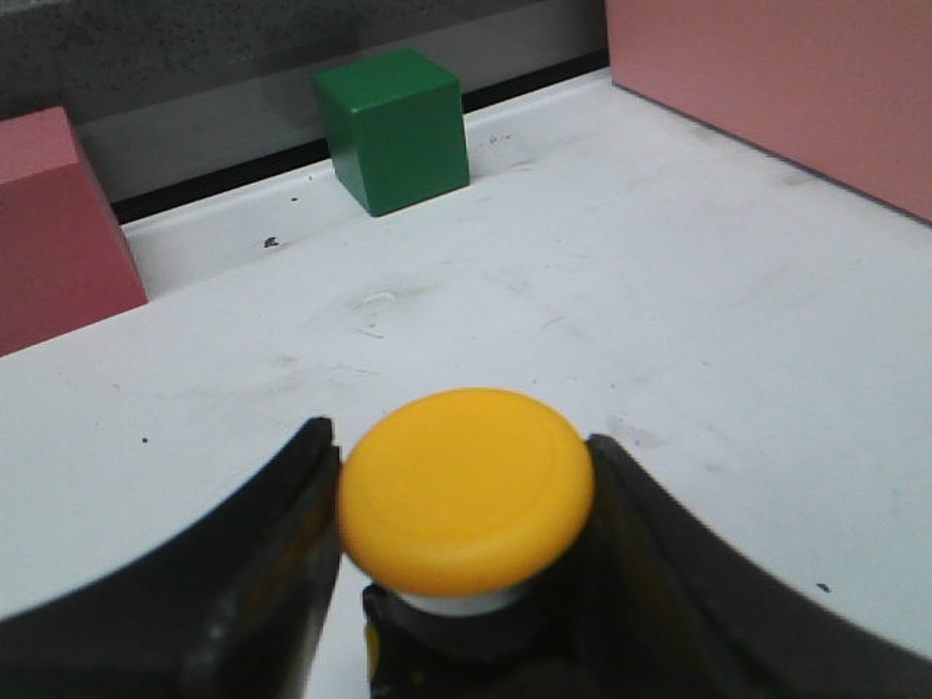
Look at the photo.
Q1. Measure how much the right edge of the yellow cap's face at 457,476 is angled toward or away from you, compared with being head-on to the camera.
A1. 5 degrees toward

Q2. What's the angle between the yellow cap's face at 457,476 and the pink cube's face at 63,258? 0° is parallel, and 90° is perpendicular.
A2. 87 degrees

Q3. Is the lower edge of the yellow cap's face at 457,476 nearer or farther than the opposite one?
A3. nearer

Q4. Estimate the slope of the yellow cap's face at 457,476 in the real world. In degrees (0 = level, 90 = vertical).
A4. 5 degrees

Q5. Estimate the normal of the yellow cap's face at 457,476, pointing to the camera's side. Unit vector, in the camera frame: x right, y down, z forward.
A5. [-0.06, -0.79, -0.60]

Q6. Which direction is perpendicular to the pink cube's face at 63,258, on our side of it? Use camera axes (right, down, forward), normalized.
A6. [0.49, 0.55, -0.68]

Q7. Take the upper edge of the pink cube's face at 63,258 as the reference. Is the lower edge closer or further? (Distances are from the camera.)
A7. further

